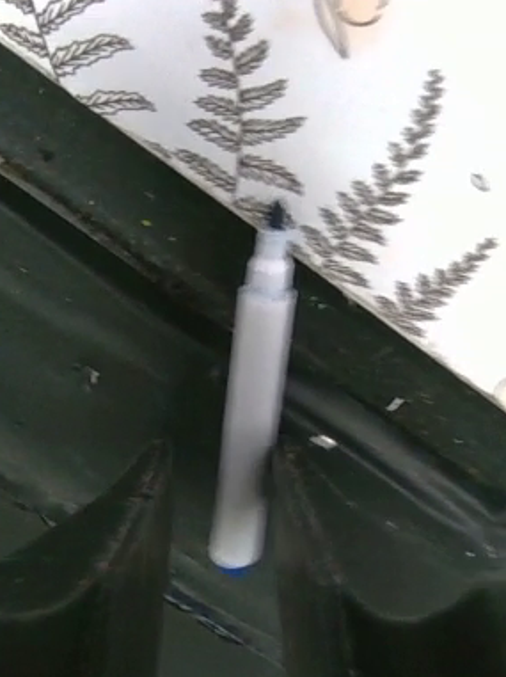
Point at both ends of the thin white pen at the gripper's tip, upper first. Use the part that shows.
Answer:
[281, 202] and [230, 571]
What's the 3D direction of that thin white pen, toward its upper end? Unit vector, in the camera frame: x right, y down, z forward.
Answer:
[0.11, -0.88, -0.46]
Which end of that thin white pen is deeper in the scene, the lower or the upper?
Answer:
the lower end
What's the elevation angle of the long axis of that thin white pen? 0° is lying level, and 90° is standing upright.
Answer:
1 degree
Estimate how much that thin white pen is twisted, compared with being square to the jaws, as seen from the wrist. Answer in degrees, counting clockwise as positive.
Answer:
6
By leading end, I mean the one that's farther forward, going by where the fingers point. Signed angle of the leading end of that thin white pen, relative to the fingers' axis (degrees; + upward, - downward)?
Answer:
70
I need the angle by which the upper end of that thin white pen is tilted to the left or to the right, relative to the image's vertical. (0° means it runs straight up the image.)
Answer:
8 degrees to the right
